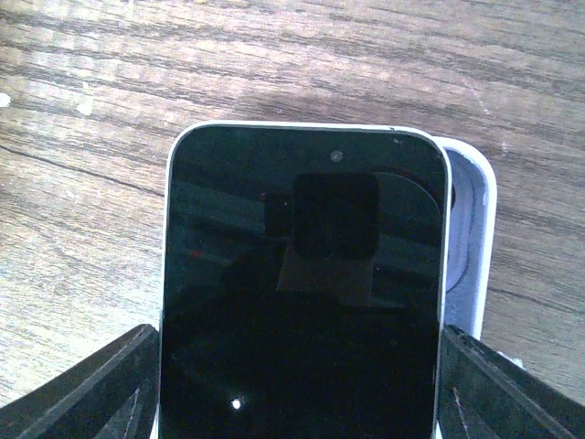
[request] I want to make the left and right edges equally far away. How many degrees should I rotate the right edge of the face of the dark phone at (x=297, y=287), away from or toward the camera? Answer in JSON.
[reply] {"turn": "away", "degrees": 4}
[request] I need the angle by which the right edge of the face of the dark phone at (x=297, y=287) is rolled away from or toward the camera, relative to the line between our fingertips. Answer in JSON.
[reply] {"direction": "toward", "degrees": 4}
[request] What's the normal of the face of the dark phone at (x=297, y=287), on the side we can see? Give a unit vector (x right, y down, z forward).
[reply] (-0.07, -0.03, -1.00)
